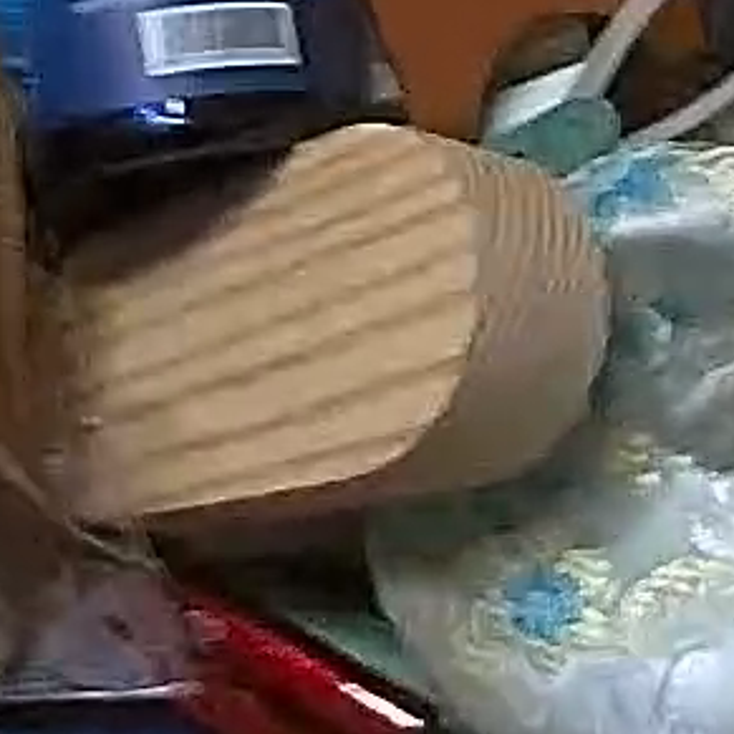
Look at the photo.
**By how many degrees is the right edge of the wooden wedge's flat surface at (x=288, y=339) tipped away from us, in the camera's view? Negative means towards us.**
-48

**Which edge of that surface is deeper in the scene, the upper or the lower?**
the upper edge

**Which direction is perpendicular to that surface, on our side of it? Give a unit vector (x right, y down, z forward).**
[-0.70, -0.10, -0.71]

